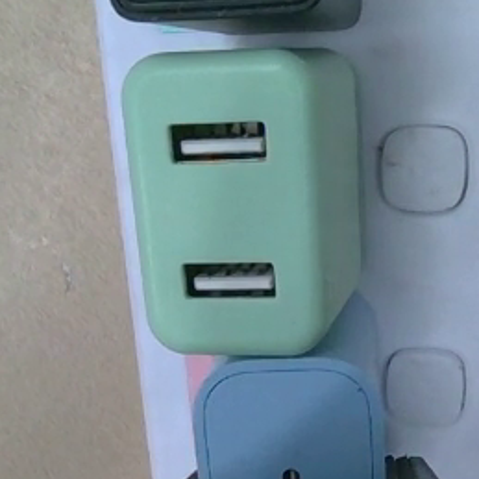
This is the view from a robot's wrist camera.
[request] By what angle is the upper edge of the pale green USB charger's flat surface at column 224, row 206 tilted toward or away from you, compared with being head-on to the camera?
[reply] 9° toward
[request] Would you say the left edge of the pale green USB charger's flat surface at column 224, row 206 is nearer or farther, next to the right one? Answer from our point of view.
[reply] farther
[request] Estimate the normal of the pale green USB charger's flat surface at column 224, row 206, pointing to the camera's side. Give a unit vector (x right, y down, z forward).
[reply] (-0.19, 0.19, -0.96)
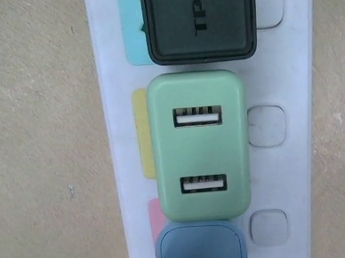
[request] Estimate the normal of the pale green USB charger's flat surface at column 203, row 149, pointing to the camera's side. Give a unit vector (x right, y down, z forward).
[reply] (-0.10, 0.13, -0.99)
